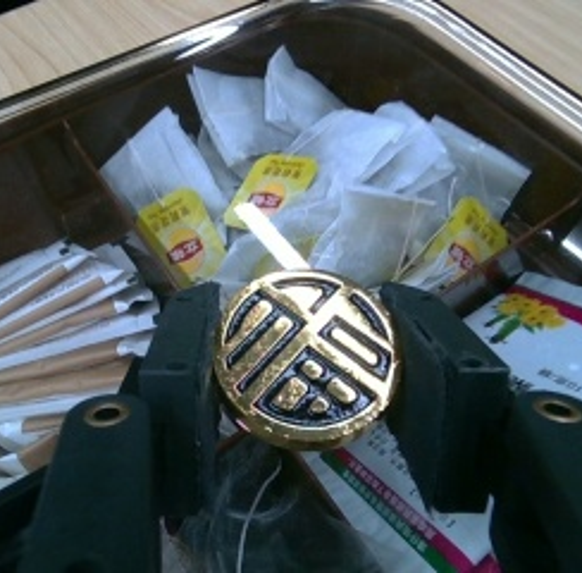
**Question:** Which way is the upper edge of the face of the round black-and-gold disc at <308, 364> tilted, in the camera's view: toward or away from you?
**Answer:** Away

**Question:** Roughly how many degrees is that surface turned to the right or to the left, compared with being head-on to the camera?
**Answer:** 0°

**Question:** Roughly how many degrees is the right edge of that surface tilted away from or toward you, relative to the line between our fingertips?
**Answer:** 5° toward

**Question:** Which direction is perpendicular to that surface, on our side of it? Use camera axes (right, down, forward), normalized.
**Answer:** x=-0.03, y=-0.56, z=-0.83

